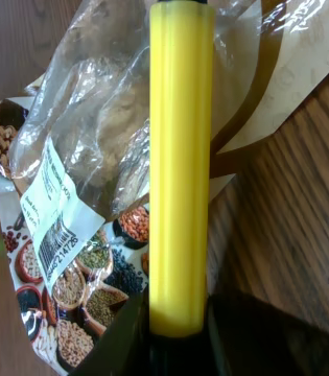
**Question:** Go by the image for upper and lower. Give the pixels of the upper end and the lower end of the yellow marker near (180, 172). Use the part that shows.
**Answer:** (183, 1) and (177, 337)

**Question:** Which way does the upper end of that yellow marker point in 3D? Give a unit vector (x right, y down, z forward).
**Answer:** x=0.02, y=-1.00, z=-0.07

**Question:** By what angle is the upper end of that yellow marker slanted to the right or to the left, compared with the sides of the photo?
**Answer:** Right by 1 degree.

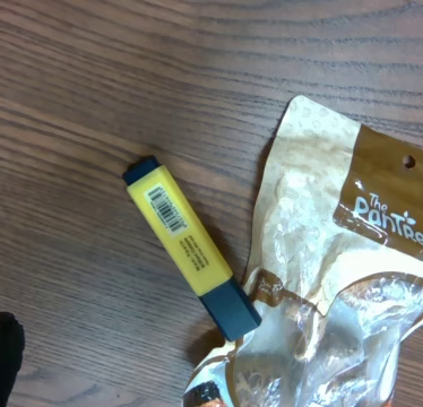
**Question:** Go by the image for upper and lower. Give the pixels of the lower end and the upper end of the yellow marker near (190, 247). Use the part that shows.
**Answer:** (245, 335) and (137, 163)

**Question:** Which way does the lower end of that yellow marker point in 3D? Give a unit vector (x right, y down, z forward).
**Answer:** x=0.52, y=0.85, z=0.08

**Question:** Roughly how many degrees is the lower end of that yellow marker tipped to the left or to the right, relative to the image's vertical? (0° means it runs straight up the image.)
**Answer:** Right by 32 degrees.

